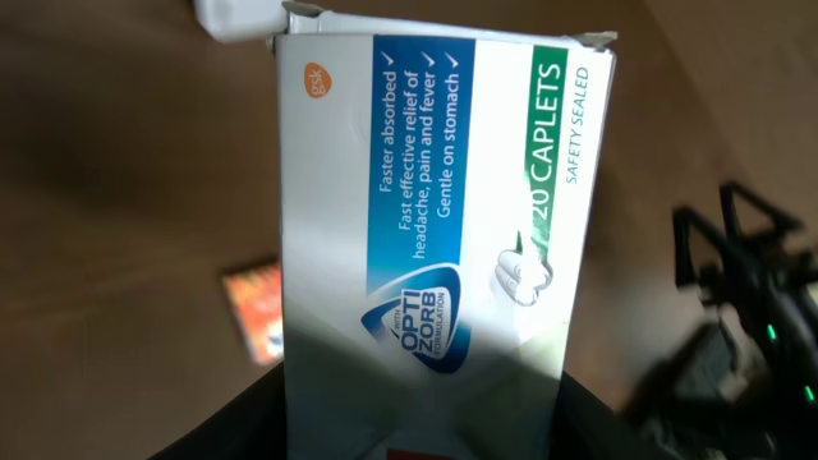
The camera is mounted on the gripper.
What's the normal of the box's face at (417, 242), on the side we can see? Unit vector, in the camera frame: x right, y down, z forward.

[-0.02, 0.18, -0.98]

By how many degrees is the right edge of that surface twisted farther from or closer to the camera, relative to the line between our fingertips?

closer by 1°

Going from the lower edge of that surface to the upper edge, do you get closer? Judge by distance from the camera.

yes

